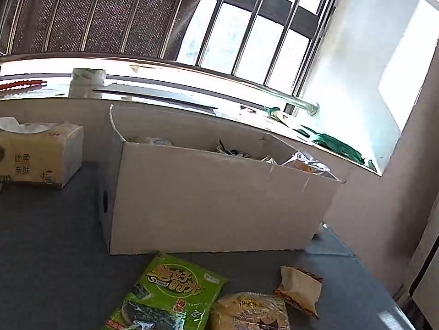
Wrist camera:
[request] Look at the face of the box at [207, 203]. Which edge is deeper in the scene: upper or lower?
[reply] Lower
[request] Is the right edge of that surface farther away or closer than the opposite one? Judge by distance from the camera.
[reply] Farther away
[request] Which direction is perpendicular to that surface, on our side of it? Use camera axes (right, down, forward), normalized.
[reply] (0.40, 0.38, -0.83)
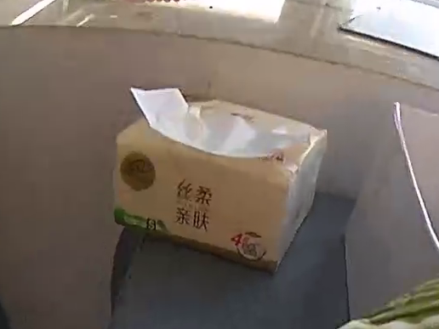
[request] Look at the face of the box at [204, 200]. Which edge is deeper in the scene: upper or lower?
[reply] Lower
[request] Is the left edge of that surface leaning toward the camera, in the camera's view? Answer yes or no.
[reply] No
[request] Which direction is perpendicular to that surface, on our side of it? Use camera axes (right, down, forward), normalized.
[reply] (-0.37, 0.39, -0.84)
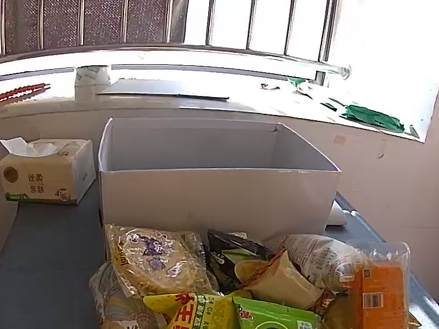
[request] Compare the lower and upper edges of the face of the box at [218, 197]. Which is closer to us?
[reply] Upper
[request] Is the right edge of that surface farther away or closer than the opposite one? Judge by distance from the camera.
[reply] Farther away
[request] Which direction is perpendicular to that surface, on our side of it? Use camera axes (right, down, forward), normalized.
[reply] (0.32, 0.39, -0.87)
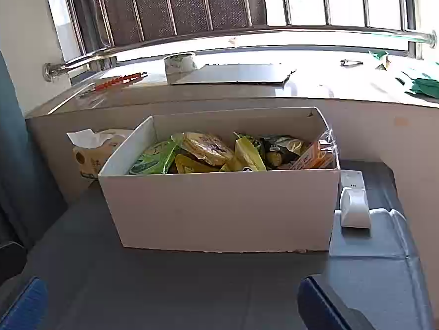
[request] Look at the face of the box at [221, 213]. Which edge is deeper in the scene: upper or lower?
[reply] Lower
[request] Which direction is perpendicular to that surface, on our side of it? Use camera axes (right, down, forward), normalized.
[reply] (-0.12, 0.49, -0.87)
